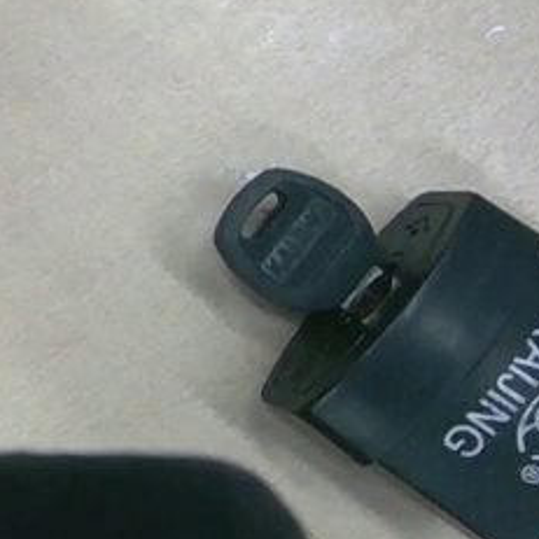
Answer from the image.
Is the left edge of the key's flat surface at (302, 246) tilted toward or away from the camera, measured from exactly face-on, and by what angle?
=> 21° toward
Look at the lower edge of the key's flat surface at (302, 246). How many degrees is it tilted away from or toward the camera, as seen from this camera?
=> 2° away
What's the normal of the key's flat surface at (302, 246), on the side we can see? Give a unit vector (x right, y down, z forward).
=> x=0.33, y=0.06, z=-0.94
